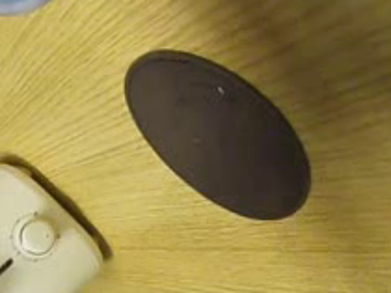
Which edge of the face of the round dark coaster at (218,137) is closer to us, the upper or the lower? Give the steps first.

Normal (right, down, forward): x=-0.59, y=0.64, z=-0.50
Result: Upper

